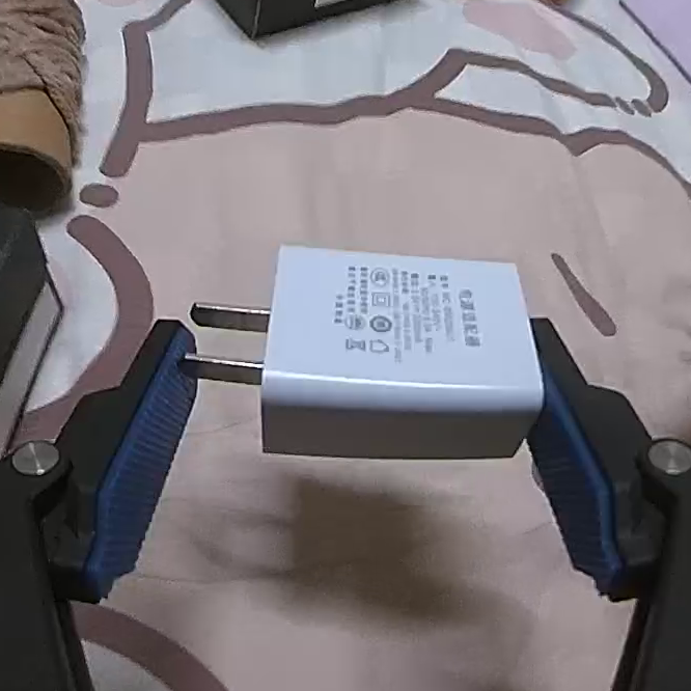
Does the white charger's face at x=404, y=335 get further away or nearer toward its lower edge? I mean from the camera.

nearer

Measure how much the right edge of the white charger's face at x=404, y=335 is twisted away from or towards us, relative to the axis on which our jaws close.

away by 4 deg

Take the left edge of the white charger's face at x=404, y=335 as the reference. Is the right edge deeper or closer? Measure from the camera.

deeper

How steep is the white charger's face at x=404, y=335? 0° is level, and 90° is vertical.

9 deg

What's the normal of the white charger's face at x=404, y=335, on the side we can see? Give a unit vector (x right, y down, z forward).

[0.08, -0.57, -0.82]

